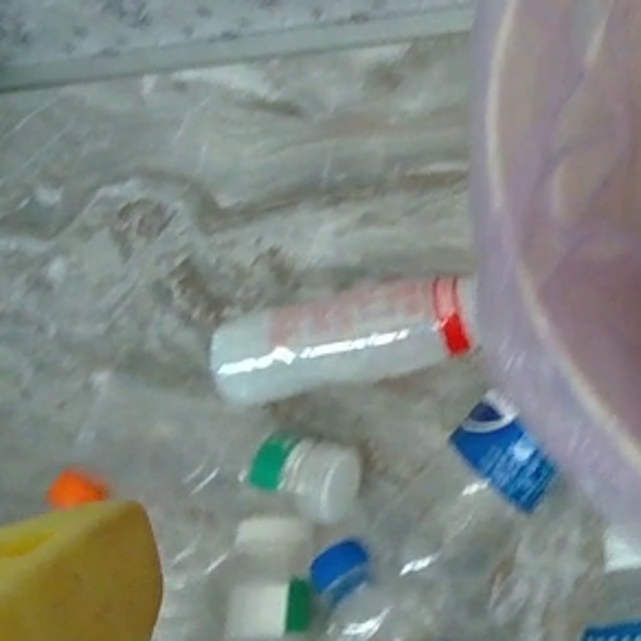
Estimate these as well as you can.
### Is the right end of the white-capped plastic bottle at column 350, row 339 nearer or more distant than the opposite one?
nearer

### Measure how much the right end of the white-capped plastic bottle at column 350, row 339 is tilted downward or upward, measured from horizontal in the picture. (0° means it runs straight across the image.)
upward by 12°

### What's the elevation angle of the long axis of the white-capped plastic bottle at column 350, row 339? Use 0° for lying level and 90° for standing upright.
8°

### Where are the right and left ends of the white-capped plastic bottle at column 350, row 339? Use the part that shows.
column 479, row 311 and column 210, row 369

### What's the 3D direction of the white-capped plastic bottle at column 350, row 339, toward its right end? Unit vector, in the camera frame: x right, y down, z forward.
(0.94, -0.20, -0.26)

